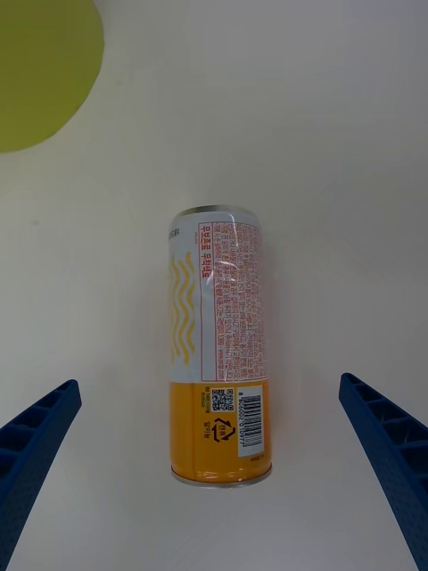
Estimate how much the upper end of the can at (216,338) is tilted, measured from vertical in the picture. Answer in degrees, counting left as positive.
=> 2
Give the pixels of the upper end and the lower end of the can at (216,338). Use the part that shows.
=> (212,205) and (221,486)
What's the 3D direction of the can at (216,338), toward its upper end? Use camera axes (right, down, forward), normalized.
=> (-0.03, -0.99, 0.16)
